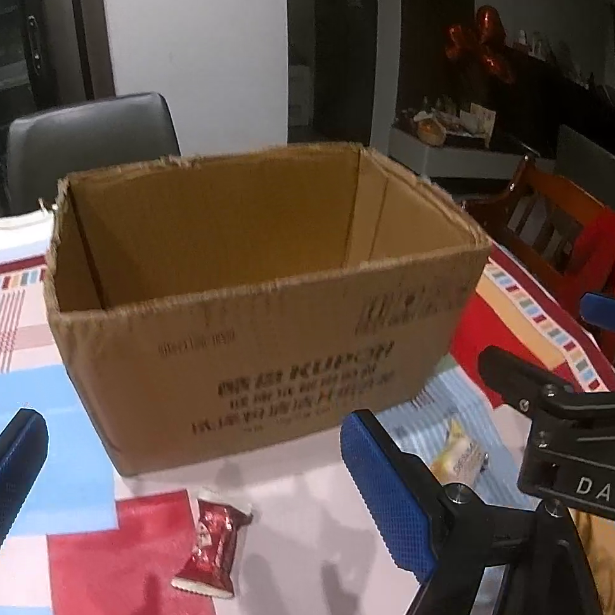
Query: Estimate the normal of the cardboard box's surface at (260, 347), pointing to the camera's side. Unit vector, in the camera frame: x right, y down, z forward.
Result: (0.40, 0.66, -0.64)
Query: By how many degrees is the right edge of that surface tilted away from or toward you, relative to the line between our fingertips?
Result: away from me by 11 degrees
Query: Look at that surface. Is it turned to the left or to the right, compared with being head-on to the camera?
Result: to the right
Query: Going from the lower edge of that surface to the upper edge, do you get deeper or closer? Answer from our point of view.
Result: closer
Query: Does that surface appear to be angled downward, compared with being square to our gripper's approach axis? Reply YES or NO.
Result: YES
